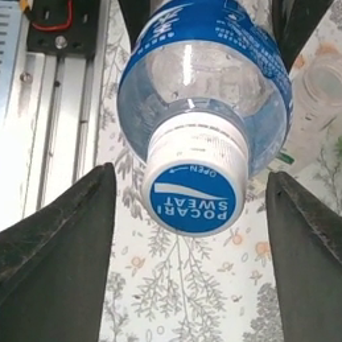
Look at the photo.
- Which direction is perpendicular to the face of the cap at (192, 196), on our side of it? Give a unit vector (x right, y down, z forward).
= [-0.12, 0.54, -0.83]
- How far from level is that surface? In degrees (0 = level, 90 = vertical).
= 51 degrees.
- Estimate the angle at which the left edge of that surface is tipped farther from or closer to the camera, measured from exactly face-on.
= Farther by 6 degrees.
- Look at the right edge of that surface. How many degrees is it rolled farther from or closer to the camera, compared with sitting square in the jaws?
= Closer by 4 degrees.
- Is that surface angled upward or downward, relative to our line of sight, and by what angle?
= Down by 35 degrees.
